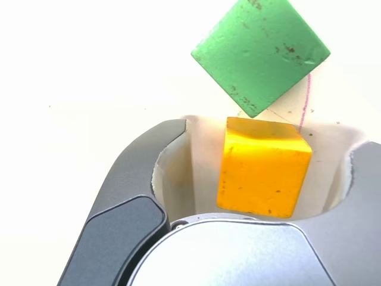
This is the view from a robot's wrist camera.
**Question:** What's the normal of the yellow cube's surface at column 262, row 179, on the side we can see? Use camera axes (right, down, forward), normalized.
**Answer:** x=-0.18, y=0.37, z=-0.91

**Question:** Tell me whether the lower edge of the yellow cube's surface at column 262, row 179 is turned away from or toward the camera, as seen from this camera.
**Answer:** Away from the camera.

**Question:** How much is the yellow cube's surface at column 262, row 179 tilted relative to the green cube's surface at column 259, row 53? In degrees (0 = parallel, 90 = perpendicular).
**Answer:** 2°.

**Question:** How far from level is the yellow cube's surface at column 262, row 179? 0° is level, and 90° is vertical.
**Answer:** 1°.

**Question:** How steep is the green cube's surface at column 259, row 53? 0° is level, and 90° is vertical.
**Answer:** 2°.

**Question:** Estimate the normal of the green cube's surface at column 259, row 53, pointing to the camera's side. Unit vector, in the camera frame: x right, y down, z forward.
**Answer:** x=-0.18, y=0.41, z=-0.90

